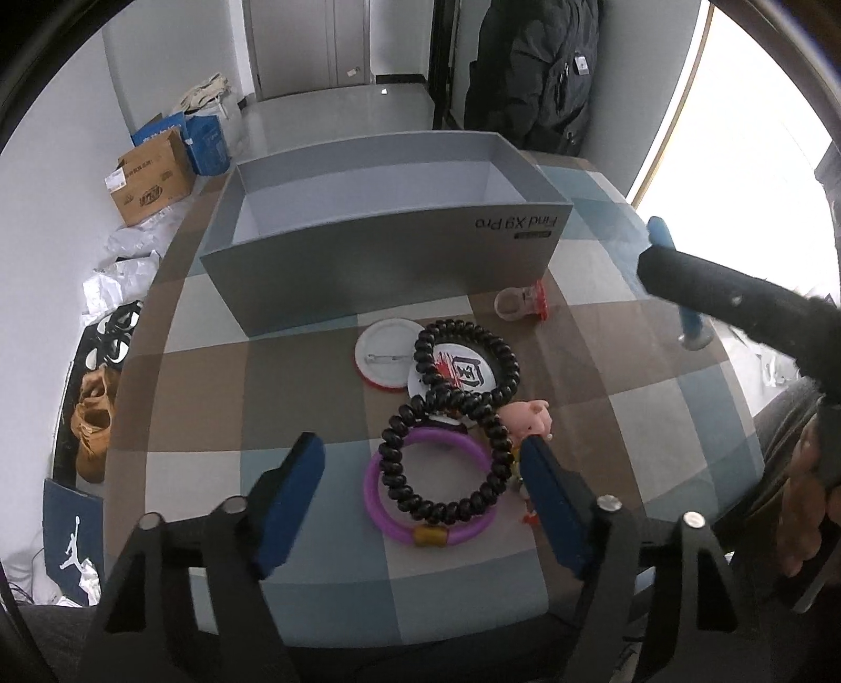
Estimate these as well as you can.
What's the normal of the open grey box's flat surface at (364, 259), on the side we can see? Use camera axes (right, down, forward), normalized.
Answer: [0.25, 0.82, -0.52]
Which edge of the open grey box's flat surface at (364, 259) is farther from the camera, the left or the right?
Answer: Right.
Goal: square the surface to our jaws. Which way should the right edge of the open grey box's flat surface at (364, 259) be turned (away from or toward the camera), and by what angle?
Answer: Turn it toward the camera by 14 degrees.
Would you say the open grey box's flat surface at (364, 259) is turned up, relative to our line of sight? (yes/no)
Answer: No.
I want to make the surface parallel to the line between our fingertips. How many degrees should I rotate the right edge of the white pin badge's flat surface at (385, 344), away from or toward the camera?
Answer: Turn it toward the camera by 3 degrees.
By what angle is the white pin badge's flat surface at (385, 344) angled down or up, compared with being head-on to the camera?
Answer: Up by 31 degrees.
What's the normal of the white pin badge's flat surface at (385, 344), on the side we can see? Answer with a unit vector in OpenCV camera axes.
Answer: [0.06, -0.53, -0.85]
